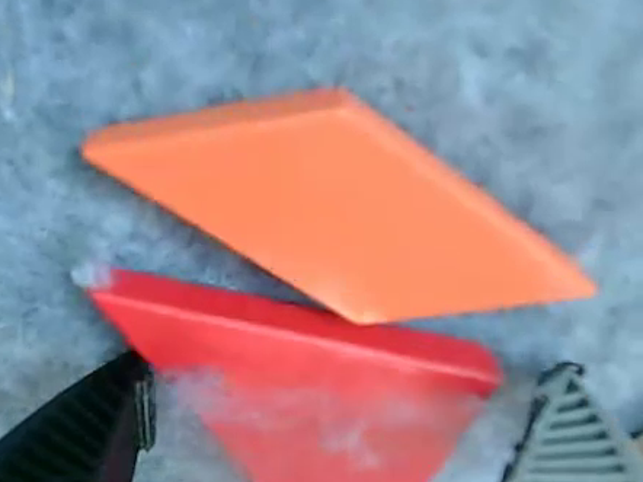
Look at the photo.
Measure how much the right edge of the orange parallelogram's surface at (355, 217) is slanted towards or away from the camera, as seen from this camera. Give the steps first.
Normal (right, down, forward): [0.16, 0.48, -0.86]
Result: Away from the camera by 13 deg
